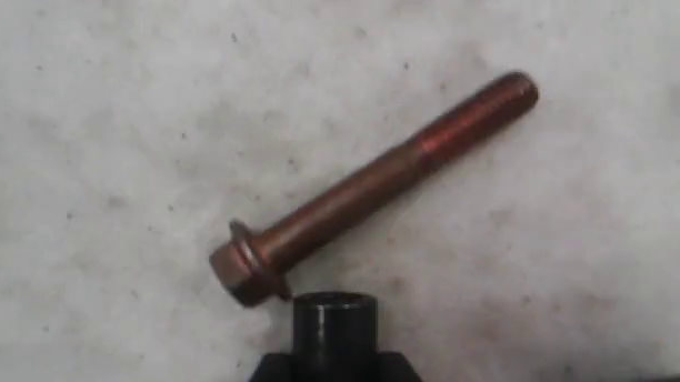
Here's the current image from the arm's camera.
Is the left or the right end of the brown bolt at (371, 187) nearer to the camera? The left end.
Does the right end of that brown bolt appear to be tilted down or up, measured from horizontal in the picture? Up.
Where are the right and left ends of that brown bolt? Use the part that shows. (532, 80) and (223, 285)
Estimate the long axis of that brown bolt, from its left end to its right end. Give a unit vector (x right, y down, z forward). x=0.83, y=-0.55, z=0.12
